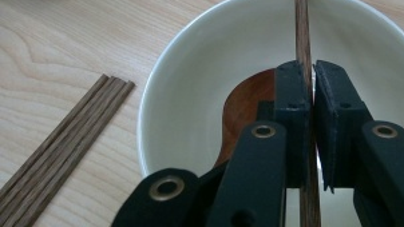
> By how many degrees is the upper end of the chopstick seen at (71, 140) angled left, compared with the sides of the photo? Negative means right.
-39
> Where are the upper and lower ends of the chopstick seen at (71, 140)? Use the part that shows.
(121, 76) and (1, 225)
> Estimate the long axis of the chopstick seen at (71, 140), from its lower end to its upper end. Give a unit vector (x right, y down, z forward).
x=0.50, y=-0.85, z=0.16
